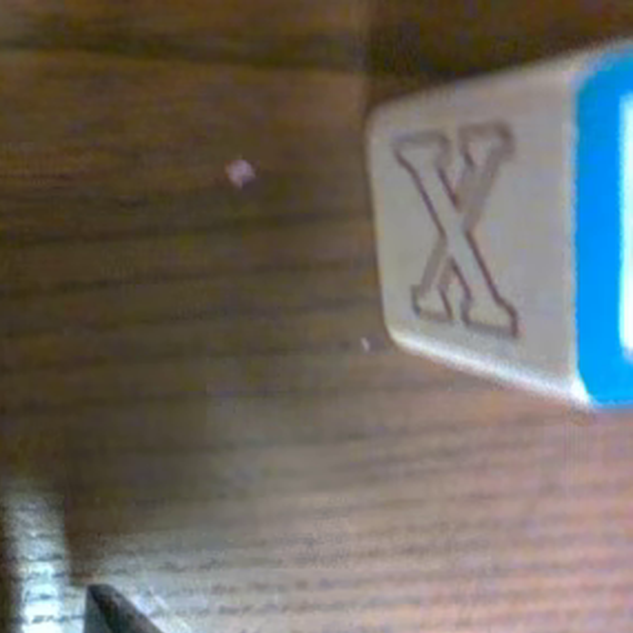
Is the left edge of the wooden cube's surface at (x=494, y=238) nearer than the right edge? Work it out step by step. Normal (right, down, forward): [-0.90, 0.19, -0.40]
Result: No
